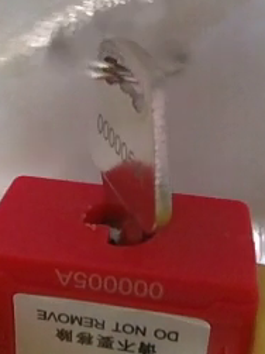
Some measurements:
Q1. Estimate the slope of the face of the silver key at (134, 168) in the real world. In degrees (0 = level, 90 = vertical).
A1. 44°

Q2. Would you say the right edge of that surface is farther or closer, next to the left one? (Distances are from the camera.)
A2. closer

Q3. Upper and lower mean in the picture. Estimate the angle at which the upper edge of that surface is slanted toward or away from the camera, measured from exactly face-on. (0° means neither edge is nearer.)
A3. 0°

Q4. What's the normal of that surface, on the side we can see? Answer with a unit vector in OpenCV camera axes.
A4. [-0.74, 0.01, -0.67]

